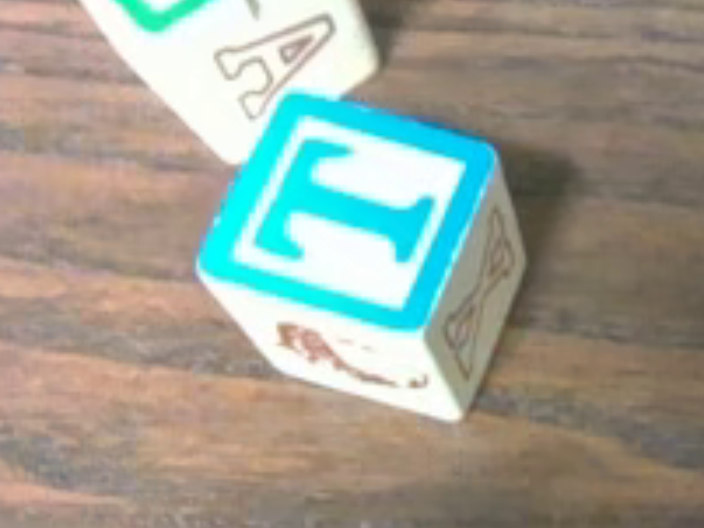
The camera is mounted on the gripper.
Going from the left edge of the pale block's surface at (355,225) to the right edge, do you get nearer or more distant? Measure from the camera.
Nearer.
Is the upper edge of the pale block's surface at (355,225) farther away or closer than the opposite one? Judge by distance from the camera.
Farther away.
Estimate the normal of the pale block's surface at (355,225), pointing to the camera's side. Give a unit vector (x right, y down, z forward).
(-0.28, -0.47, -0.84)
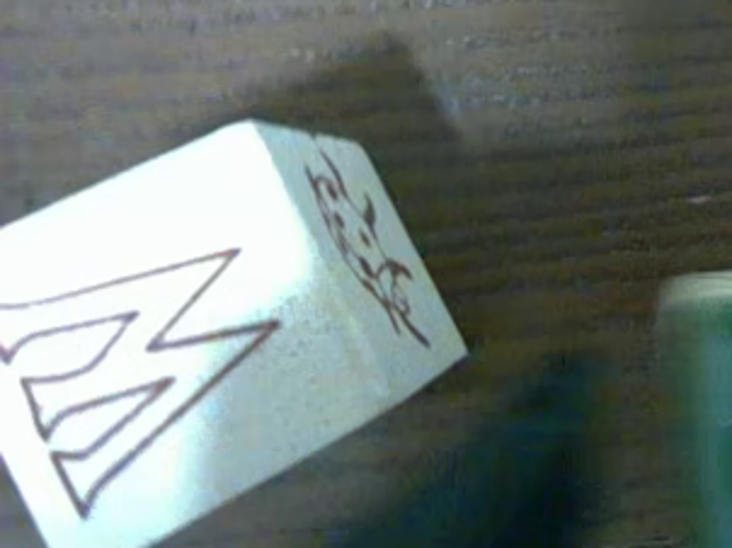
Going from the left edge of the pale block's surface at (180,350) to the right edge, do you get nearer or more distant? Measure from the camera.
Nearer.
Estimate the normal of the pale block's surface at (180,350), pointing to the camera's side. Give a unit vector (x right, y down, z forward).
(-0.28, 0.09, -0.96)
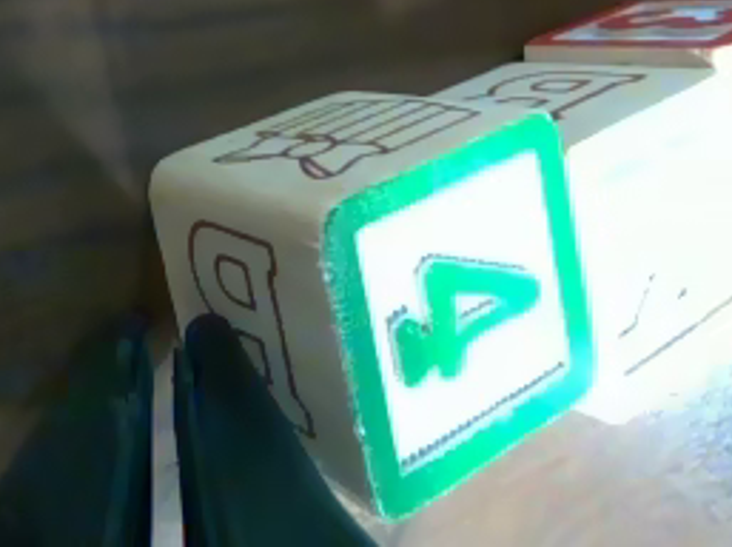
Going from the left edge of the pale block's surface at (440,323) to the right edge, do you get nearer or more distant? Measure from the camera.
More distant.
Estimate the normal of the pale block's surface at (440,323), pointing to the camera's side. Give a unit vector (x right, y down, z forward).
(0.58, 0.20, -0.79)
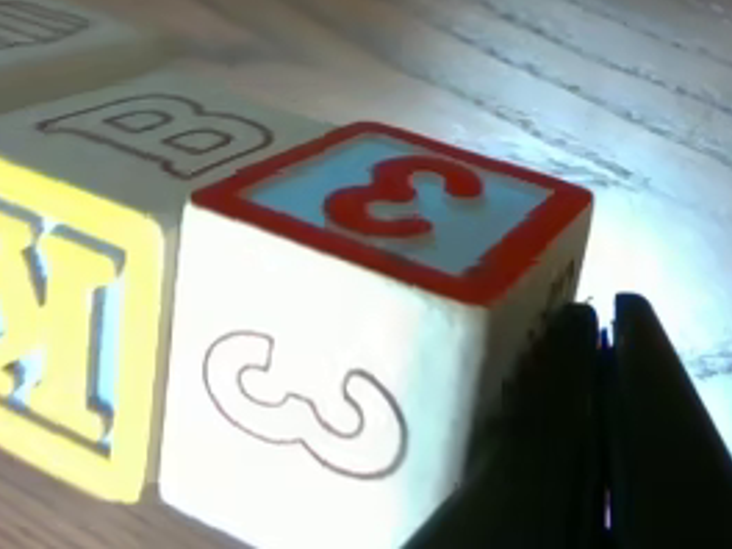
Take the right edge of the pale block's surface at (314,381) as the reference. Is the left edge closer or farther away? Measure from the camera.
Farther away.
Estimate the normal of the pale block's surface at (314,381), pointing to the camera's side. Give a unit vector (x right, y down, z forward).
(-0.54, 0.29, -0.79)
